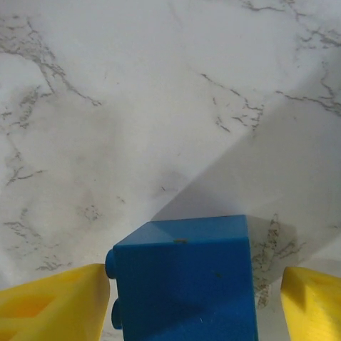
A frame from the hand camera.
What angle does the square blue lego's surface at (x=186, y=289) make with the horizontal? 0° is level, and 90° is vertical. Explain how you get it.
Normal (right, down, forward): x=-0.21, y=0.02, z=-0.98
Up: x=-0.24, y=0.04, z=-0.97
Result: 2°
